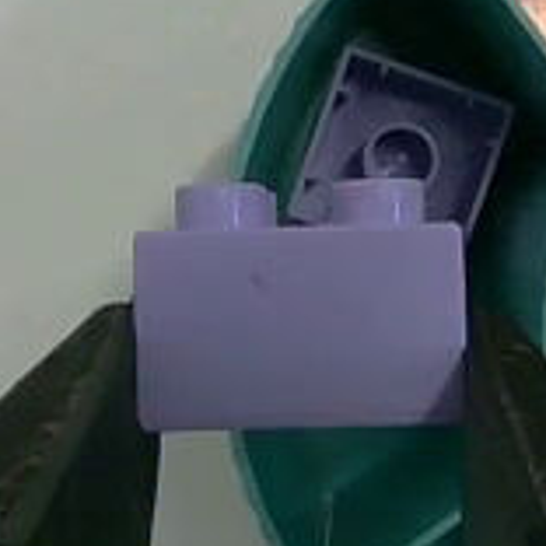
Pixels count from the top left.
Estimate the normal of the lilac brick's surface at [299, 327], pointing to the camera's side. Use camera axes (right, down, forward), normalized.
(-0.08, 0.05, -1.00)
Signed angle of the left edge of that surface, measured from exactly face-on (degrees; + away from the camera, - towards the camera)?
3
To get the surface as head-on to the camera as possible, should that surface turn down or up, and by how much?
turn it 5° up
